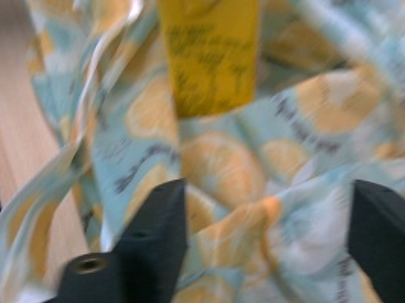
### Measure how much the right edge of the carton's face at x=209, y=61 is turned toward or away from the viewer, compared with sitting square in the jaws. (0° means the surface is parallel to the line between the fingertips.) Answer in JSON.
{"direction": "away", "degrees": 3}

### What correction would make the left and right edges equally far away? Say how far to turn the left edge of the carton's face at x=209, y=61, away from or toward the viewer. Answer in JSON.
{"turn": "toward", "degrees": 1}

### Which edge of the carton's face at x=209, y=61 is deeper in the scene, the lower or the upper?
the lower edge

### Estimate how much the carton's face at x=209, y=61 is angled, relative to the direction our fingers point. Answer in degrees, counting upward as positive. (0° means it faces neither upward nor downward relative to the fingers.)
-37

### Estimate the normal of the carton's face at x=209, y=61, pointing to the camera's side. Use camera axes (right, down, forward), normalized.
(-0.02, 0.76, -0.65)

